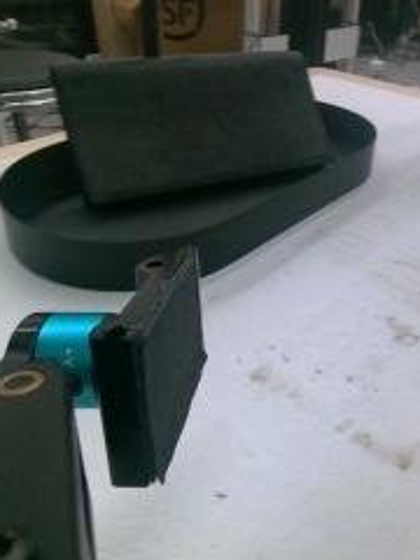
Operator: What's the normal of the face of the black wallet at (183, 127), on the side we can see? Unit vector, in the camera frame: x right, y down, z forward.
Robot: (0.29, -0.12, -0.95)
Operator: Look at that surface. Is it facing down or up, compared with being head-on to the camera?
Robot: Up
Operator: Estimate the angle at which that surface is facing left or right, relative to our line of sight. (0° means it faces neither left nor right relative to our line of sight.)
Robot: Right by 16 degrees
